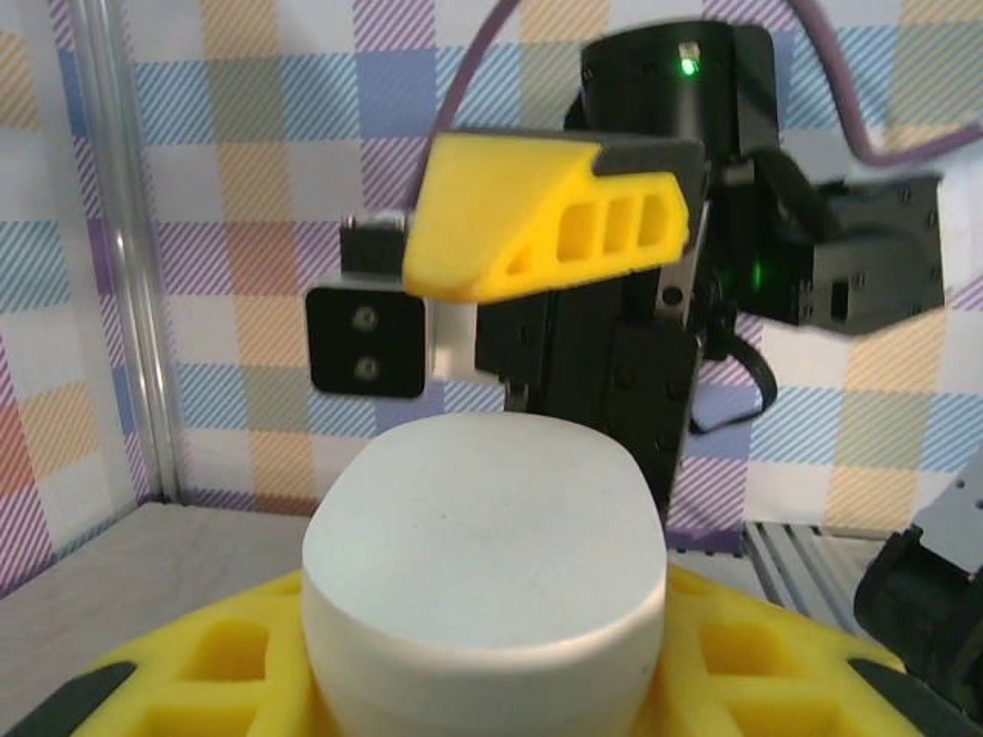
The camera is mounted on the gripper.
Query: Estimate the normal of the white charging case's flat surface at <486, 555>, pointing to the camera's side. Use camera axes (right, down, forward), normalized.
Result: (0.03, -0.96, -0.28)
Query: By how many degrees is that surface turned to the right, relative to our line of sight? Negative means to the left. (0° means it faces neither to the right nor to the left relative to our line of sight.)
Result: 3
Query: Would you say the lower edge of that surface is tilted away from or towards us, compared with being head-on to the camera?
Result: Towards
